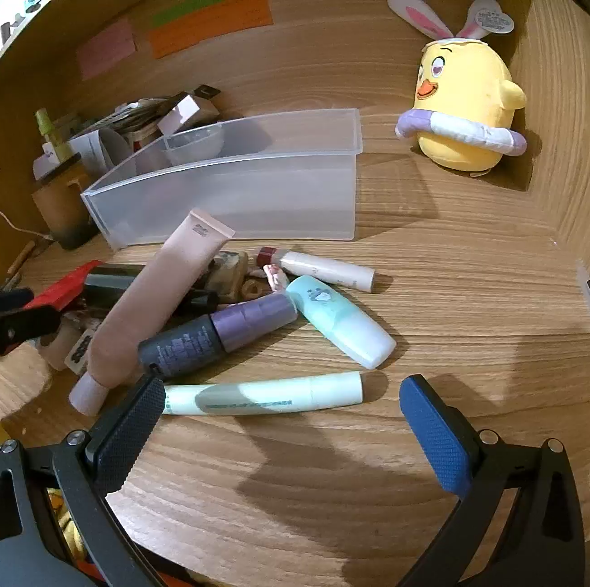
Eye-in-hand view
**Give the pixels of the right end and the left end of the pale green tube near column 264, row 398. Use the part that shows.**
column 366, row 386 and column 162, row 401

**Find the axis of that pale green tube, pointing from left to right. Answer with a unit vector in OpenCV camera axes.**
(0.99, -0.14, -0.06)

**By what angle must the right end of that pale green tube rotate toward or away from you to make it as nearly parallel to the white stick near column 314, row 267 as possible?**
Turn it 7° toward me

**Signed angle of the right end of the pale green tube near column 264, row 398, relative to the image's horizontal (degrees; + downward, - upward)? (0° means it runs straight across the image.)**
-4

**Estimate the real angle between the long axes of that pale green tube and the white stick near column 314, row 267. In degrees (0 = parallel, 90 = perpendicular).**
30°

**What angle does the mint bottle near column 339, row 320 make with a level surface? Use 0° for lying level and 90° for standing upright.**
0°

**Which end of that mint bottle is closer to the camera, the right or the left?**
Right

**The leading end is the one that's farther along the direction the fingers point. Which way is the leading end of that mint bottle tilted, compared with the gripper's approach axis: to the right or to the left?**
Left

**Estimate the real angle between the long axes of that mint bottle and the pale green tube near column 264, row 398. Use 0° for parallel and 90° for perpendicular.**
56°

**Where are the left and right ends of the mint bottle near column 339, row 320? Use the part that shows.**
column 293, row 280 and column 386, row 360

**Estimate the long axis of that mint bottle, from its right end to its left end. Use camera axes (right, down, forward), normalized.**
(-0.60, -0.53, 0.60)

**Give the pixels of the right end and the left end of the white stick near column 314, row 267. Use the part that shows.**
column 374, row 283 and column 254, row 253

